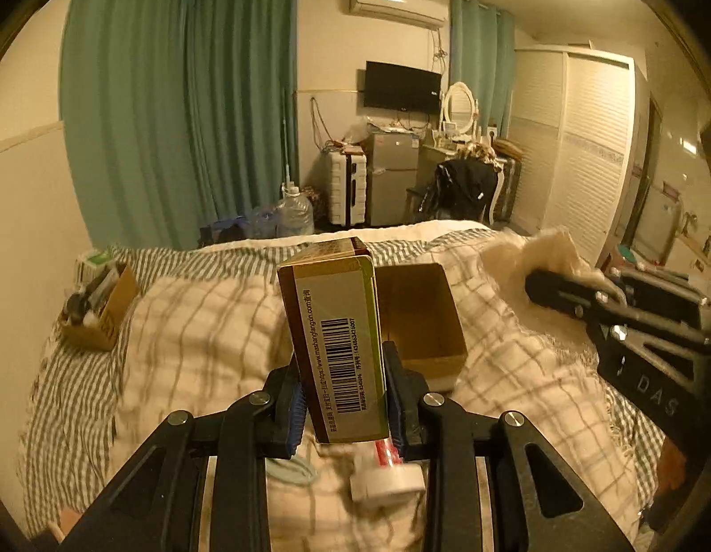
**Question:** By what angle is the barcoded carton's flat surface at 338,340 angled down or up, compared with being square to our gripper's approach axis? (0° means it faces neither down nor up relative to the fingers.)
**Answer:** up by 6 deg

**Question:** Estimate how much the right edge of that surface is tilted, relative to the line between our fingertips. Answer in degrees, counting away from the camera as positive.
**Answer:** -3

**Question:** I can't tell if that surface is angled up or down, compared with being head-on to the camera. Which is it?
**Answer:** down

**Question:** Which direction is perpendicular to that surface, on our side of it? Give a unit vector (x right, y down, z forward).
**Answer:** x=0.00, y=0.15, z=-0.99

